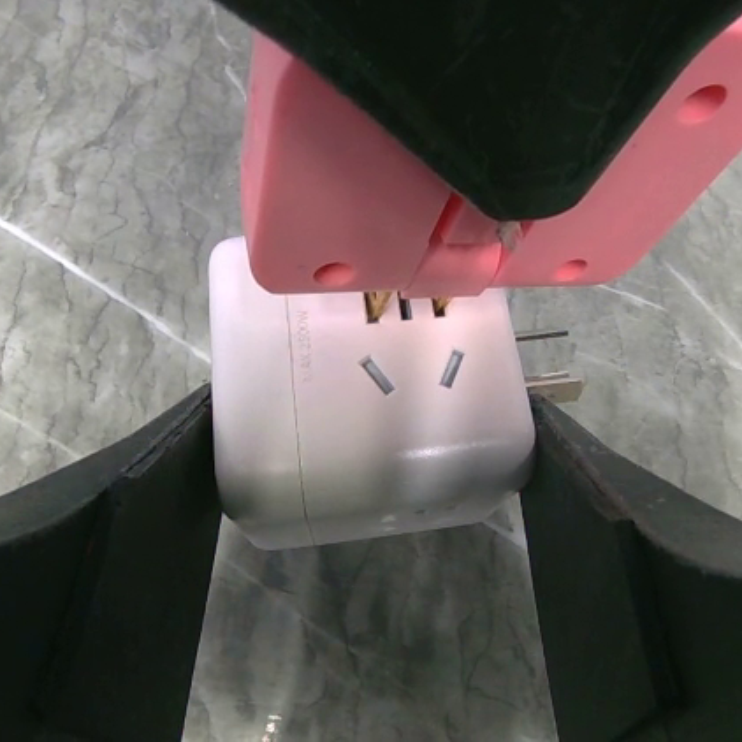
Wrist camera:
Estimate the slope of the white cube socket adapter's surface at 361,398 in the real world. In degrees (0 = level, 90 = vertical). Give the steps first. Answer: Normal (right, down, forward): [0.03, -0.33, -0.94]
Up: [-0.03, -0.34, -0.94]
Result: 4°
